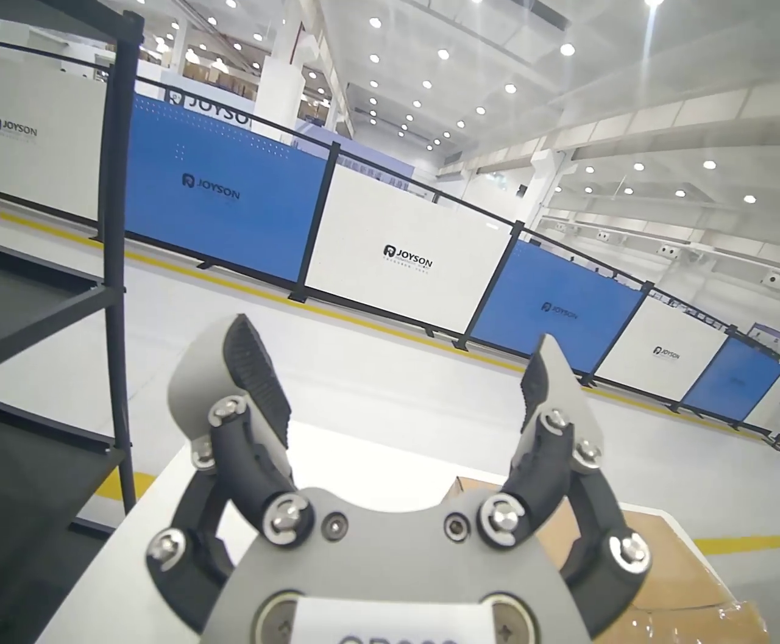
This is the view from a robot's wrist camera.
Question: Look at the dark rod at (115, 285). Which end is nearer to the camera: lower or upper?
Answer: Upper

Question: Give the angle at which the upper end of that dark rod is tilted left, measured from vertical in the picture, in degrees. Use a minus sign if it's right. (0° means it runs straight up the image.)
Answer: 0

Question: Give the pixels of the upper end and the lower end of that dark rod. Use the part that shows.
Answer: (130, 41) and (130, 511)

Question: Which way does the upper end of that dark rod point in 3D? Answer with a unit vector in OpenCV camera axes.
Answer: x=0.36, y=-0.84, z=-0.40

